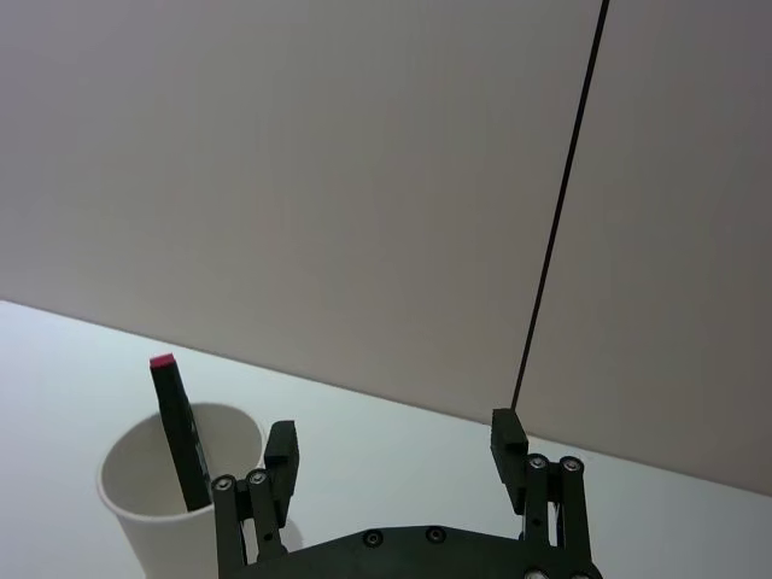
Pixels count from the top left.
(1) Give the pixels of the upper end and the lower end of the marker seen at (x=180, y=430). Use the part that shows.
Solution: (x=161, y=355) and (x=201, y=507)
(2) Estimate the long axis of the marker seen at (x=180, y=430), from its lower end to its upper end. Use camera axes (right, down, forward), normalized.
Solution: [-0.24, -0.97, -0.04]
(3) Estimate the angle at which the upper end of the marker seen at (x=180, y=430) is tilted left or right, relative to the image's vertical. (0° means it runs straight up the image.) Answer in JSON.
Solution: {"direction": "left", "degrees": 15}
